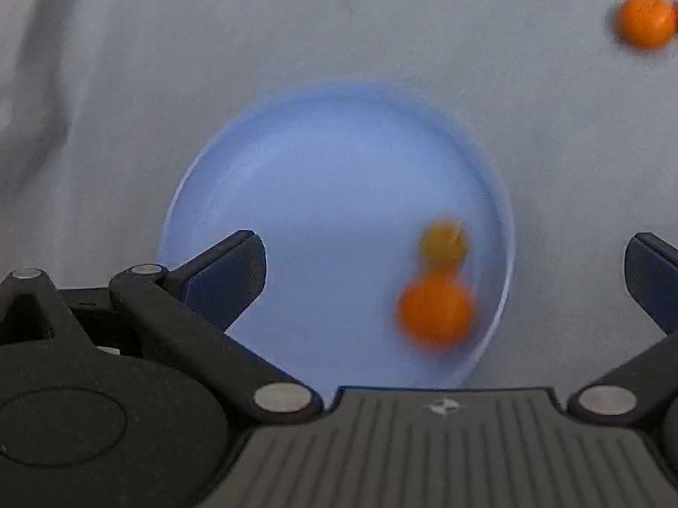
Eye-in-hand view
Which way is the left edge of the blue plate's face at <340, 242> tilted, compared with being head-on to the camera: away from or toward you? away from me
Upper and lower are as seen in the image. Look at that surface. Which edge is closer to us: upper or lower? the lower edge
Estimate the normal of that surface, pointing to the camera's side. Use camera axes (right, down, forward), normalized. (-0.28, -0.19, -0.94)
